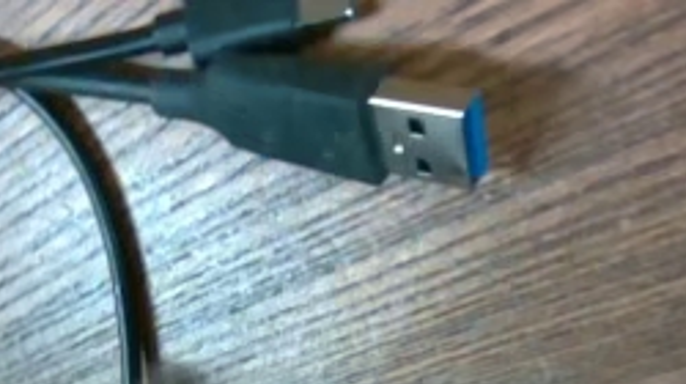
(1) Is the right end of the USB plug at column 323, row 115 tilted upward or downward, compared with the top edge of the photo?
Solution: down
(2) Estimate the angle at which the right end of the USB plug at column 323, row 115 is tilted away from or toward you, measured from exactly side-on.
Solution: 29° toward
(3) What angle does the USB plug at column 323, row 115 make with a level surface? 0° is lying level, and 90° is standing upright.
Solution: 4°
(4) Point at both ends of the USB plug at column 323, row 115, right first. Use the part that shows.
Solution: column 492, row 147 and column 154, row 84
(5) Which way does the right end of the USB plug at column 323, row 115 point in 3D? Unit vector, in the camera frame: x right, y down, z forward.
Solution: [0.88, 0.21, -0.43]
